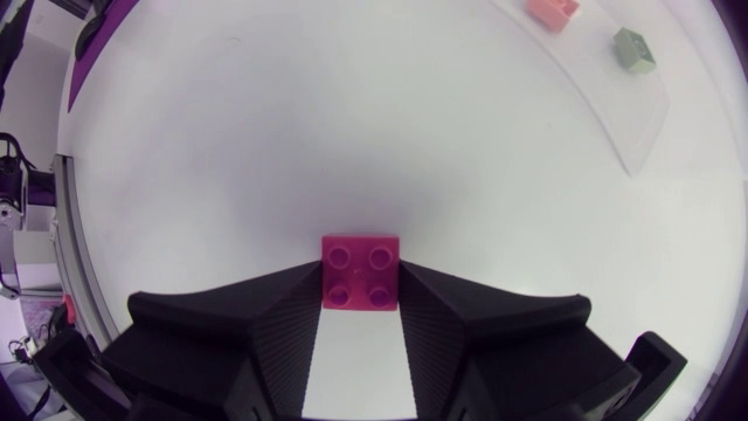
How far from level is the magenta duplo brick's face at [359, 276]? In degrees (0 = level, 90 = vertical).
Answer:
6 degrees.
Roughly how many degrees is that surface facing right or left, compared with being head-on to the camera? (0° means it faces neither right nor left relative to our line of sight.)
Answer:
Left by 4 degrees.
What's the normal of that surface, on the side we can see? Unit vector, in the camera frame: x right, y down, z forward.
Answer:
x=-0.02, y=0.00, z=-1.00
